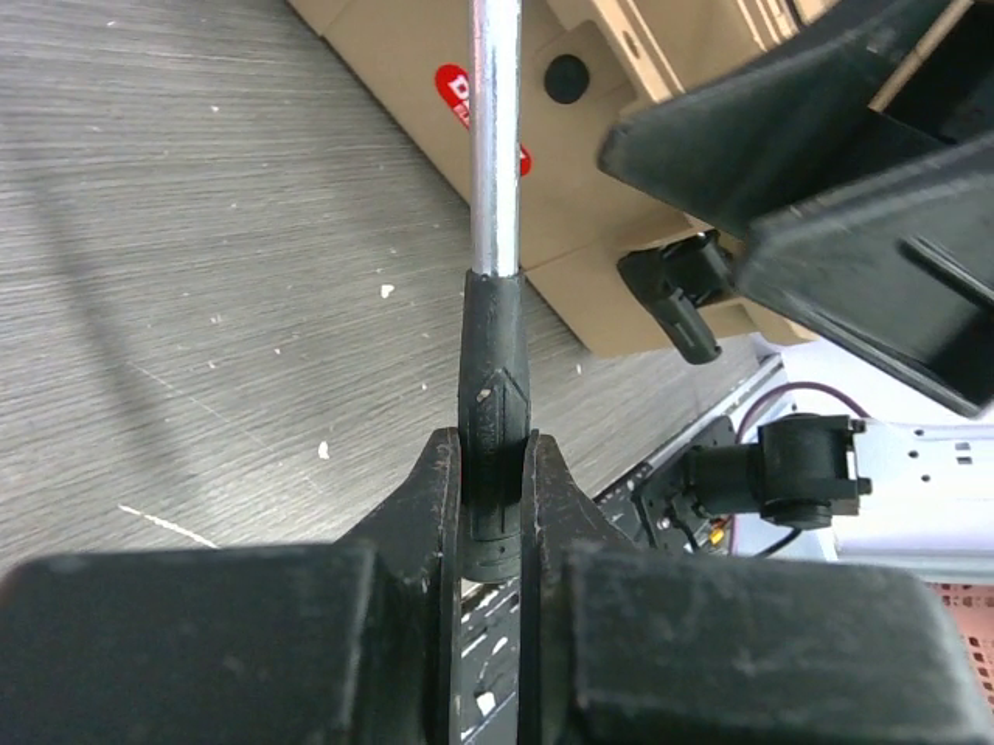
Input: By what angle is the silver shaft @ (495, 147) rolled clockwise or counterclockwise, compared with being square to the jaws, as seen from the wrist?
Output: 0°
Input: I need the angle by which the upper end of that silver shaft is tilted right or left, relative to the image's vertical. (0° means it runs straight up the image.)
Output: 1° right
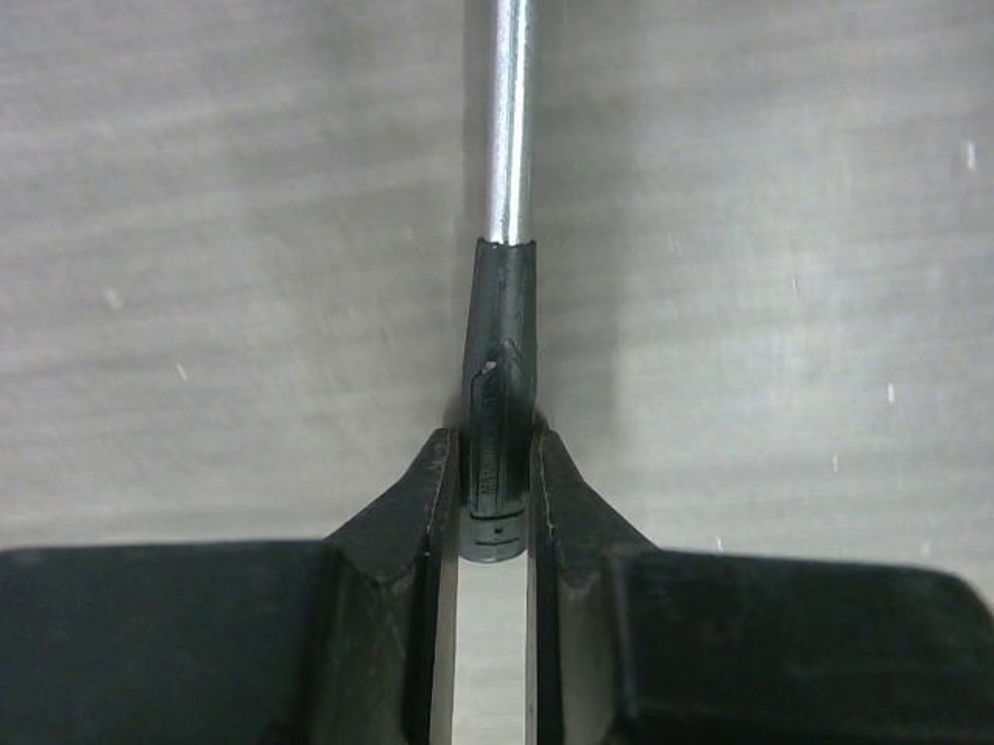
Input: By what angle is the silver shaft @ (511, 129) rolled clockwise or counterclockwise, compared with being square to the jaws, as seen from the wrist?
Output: 2° clockwise
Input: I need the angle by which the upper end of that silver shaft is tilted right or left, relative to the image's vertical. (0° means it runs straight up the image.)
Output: 3° right
